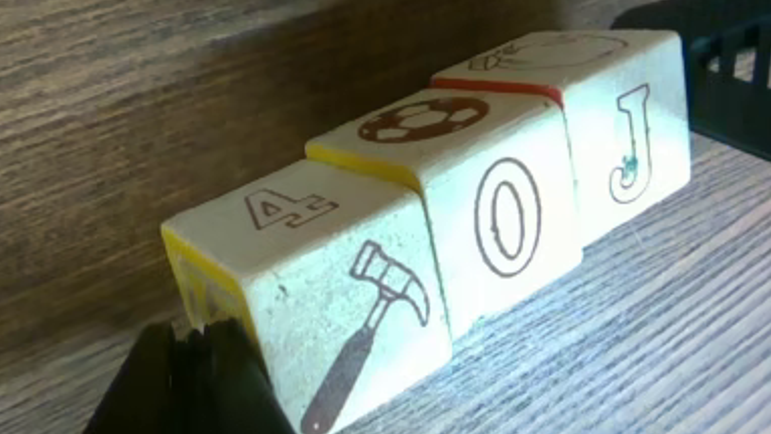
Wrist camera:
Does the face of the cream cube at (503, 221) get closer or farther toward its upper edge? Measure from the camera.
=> closer
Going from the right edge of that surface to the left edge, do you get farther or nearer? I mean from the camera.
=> nearer
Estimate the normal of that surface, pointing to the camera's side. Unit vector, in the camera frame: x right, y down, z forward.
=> (0.63, 0.21, -0.75)
